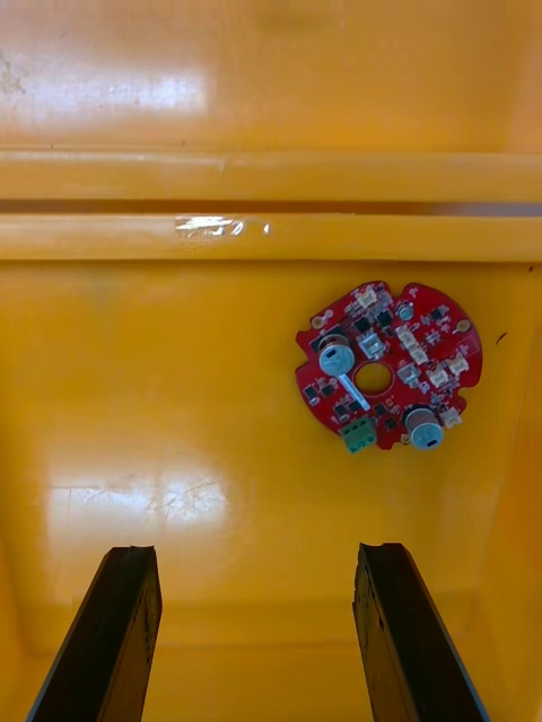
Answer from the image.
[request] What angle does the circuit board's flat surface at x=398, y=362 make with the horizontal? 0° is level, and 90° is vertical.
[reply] 8°
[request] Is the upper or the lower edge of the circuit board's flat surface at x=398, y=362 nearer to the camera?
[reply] upper
